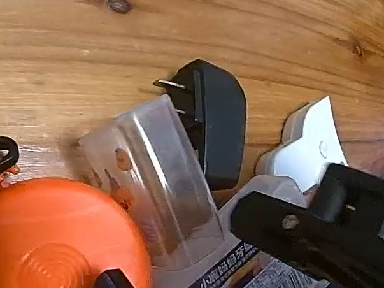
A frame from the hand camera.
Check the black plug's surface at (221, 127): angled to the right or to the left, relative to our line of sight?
to the right

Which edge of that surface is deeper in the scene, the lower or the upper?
the upper edge

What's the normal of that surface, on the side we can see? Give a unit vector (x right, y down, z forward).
(0.63, -0.15, -0.76)

